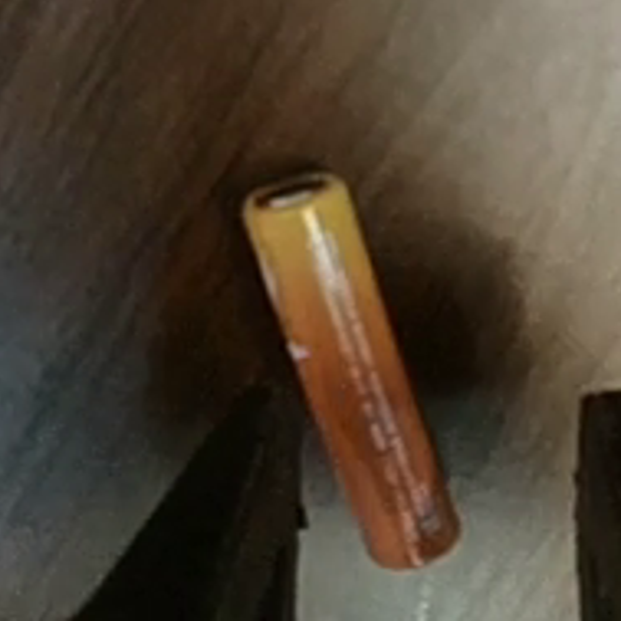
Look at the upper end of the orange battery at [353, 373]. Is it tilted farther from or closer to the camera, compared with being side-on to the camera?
Closer to the camera.

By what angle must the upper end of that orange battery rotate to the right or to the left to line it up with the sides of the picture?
Turn it 19° to the right.

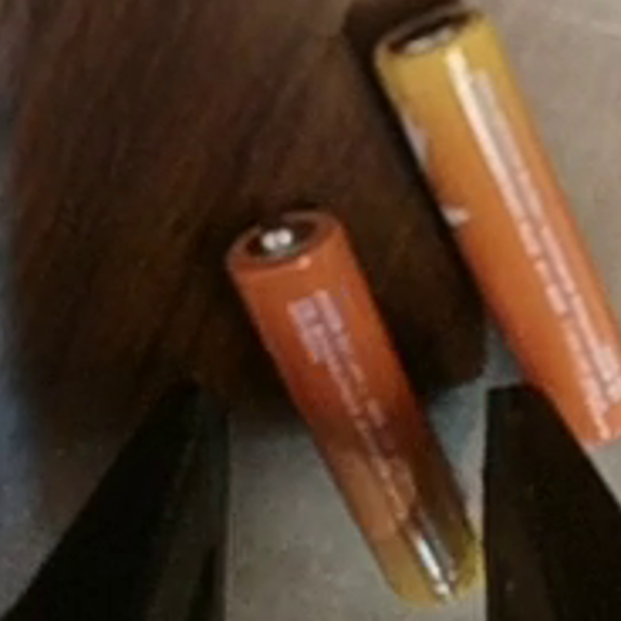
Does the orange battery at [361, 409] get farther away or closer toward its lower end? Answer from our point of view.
Farther away.

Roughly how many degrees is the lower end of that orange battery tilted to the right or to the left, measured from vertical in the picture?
26° to the right.

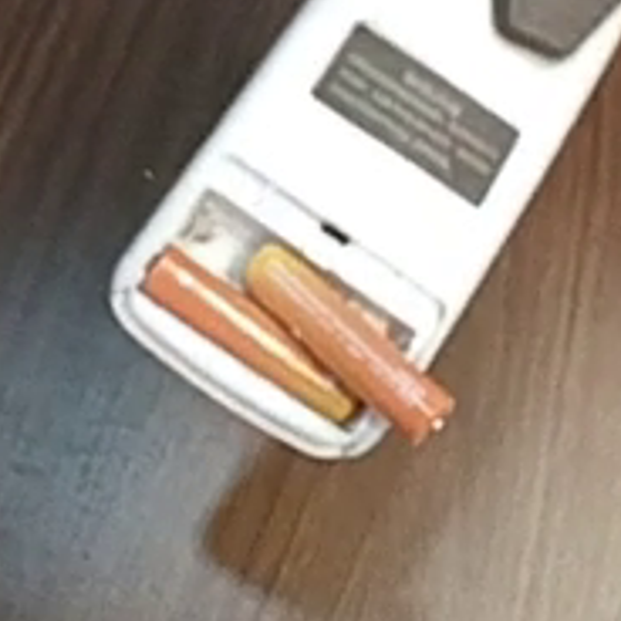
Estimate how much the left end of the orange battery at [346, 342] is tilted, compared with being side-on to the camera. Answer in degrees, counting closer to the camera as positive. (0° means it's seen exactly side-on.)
-2

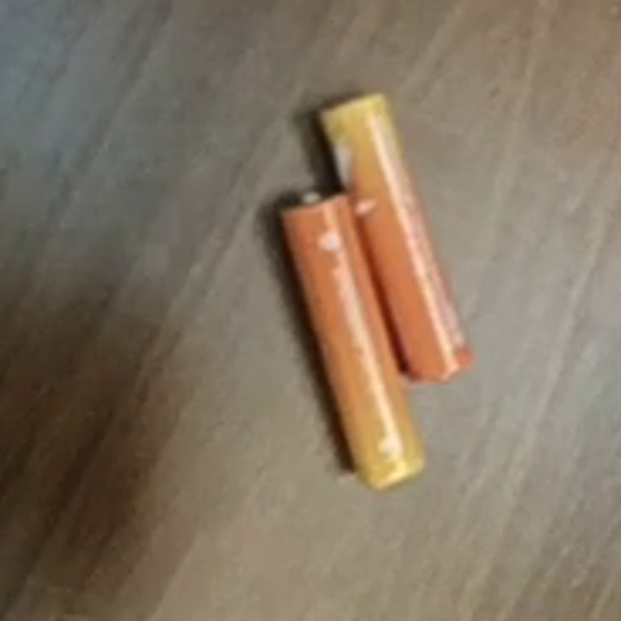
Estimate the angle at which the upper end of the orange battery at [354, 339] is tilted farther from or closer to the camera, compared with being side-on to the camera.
10° closer to the camera.

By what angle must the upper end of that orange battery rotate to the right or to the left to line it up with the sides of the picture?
Turn it 16° to the right.

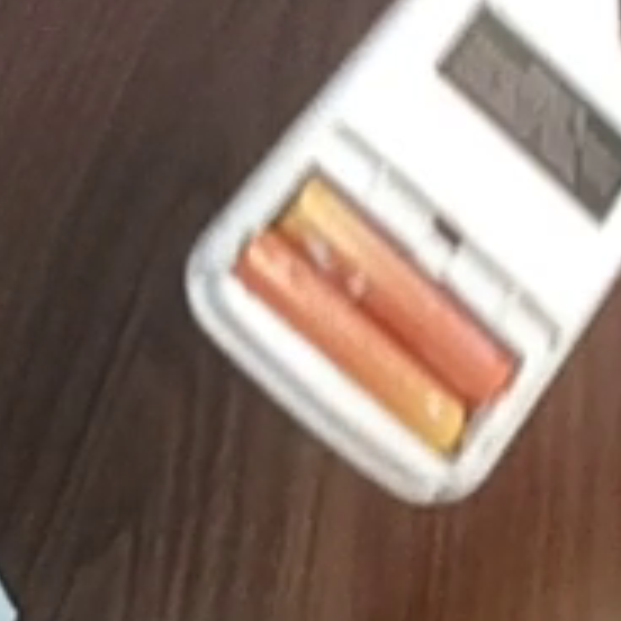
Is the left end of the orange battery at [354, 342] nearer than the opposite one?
Yes.

